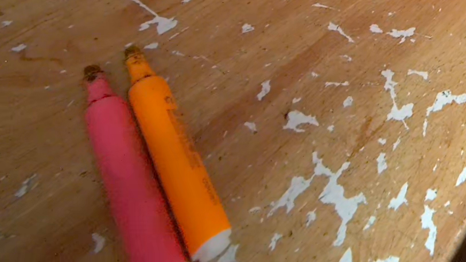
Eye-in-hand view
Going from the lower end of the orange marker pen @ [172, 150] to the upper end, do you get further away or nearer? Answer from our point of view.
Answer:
further away
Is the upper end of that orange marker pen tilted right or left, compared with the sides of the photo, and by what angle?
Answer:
left by 22 degrees
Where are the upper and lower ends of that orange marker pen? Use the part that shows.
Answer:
[129, 46] and [216, 257]
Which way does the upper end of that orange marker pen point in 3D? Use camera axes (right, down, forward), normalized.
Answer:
x=-0.45, y=-0.81, z=0.37
